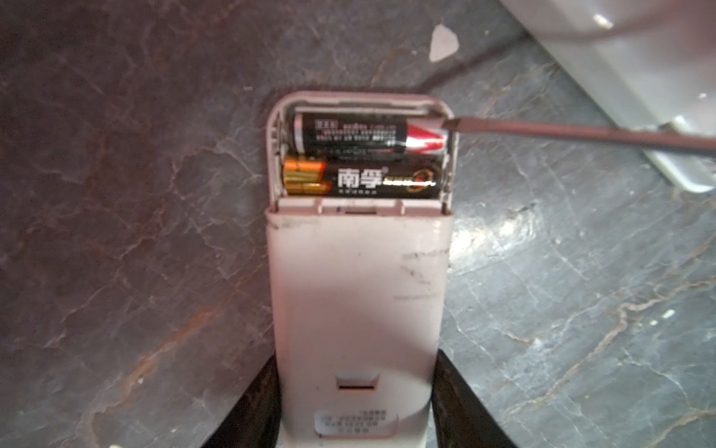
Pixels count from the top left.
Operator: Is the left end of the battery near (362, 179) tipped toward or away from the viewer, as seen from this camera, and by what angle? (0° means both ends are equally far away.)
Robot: Toward by 3°
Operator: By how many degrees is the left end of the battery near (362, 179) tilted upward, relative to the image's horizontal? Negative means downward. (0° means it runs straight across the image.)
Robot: 0
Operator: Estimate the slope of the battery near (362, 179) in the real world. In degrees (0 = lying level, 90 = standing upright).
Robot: 1°
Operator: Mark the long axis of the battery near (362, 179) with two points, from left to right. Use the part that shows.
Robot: (282, 178) and (442, 180)
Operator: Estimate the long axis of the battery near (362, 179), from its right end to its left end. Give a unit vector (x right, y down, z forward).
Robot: [-1.00, -0.01, -0.03]
